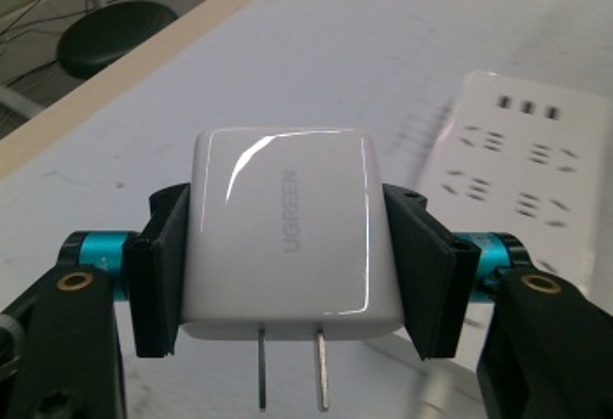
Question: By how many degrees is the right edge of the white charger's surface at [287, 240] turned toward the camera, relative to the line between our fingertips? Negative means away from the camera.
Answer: 3

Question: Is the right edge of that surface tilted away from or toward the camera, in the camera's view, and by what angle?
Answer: away by 3 degrees

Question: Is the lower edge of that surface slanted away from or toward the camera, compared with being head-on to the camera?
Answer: toward

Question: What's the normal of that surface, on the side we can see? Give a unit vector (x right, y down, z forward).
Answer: [0.09, -0.42, -0.90]

